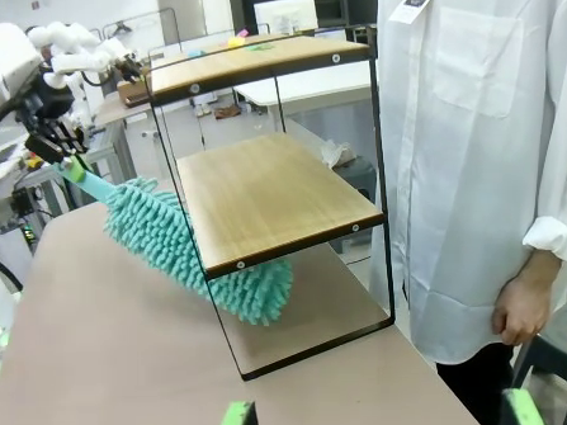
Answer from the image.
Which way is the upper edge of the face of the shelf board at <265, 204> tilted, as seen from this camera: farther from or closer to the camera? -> farther
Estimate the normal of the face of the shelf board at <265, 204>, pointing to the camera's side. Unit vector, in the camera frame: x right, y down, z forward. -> x=-0.18, y=-0.88, z=-0.44
